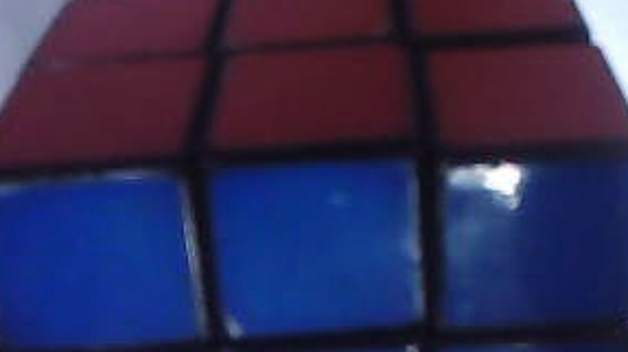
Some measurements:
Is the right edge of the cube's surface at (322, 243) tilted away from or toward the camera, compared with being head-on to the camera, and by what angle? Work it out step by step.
Normal (right, down, forward): x=-0.06, y=0.57, z=-0.82
Result: 3 degrees toward.
